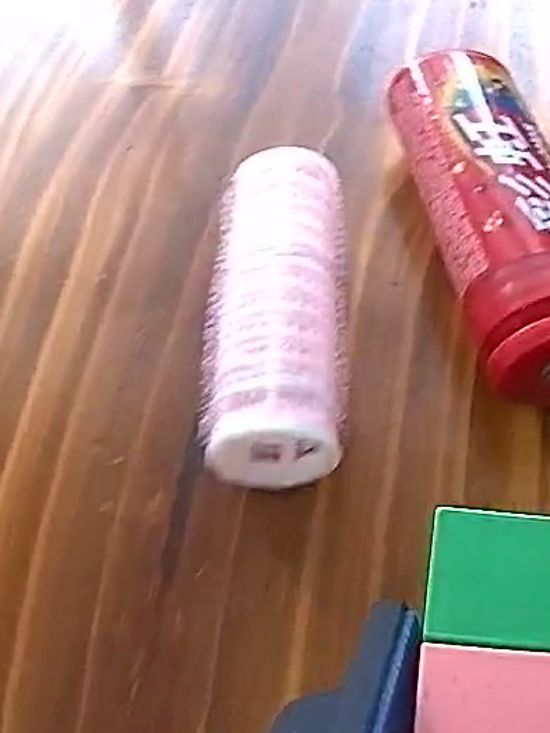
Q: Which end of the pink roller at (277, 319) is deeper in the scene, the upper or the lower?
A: The upper end.
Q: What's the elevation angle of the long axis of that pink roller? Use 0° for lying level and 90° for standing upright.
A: 2°.
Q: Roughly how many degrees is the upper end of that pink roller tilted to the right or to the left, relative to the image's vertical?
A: To the right by 2°.
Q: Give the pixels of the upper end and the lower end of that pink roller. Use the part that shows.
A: (288, 146) and (274, 492)
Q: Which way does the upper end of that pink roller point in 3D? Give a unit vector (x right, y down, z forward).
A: x=0.03, y=-0.86, z=0.50
